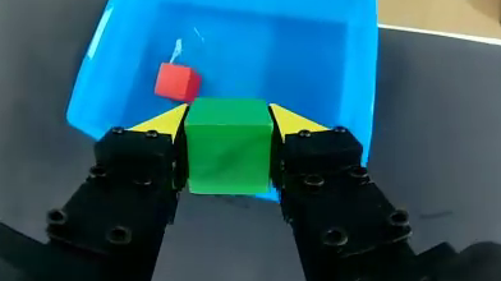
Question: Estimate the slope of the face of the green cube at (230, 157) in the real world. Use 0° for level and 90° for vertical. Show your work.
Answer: Normal (right, down, forward): [0.06, 0.45, -0.89]
Up: [-0.14, -0.02, -0.99]
Result: 31 deg

